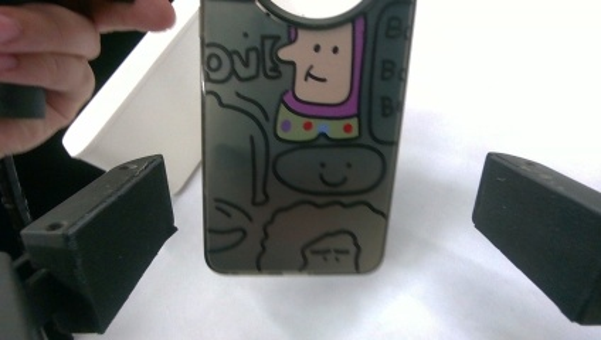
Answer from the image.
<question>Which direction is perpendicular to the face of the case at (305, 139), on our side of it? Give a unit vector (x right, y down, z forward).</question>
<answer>x=0.09, y=0.23, z=-0.97</answer>
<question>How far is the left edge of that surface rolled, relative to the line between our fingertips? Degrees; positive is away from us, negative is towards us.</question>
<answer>-5</answer>
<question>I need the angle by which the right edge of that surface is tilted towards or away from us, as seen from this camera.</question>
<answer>Away by 6°</answer>
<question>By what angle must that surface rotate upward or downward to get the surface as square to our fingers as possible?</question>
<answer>Turn it down by 4°</answer>
